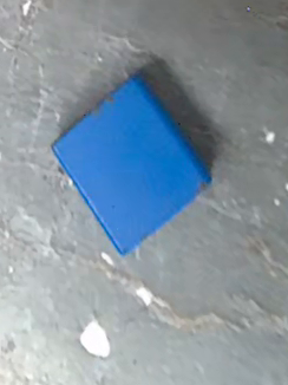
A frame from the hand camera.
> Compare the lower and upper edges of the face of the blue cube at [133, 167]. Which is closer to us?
upper
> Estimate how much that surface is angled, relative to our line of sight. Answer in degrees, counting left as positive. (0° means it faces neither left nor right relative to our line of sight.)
4
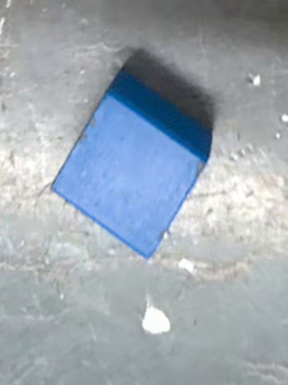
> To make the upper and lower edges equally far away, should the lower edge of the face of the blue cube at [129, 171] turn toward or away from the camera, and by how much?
turn it toward the camera by 26°
